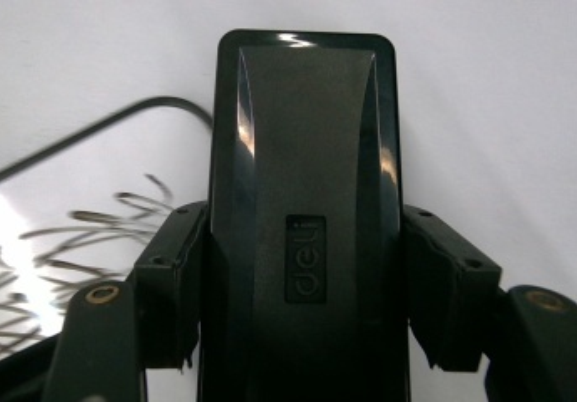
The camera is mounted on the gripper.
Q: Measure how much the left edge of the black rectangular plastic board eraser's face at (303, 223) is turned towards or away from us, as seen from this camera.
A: 7 degrees towards
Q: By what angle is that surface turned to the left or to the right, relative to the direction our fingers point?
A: 0 degrees
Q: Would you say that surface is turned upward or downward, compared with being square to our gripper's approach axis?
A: up
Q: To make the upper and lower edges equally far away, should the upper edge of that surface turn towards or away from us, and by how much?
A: turn it 5 degrees towards us
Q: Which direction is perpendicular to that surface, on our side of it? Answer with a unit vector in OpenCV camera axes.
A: [0.08, -0.16, -0.98]
